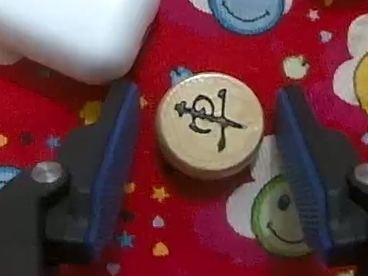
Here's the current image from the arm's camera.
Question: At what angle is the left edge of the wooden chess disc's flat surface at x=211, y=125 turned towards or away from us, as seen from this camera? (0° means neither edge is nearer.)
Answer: Towards by 5°

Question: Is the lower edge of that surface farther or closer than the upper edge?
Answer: Closer

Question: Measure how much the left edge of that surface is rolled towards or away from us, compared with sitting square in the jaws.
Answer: Towards by 3°

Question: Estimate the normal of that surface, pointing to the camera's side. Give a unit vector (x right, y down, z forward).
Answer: [0.02, -0.20, -0.98]

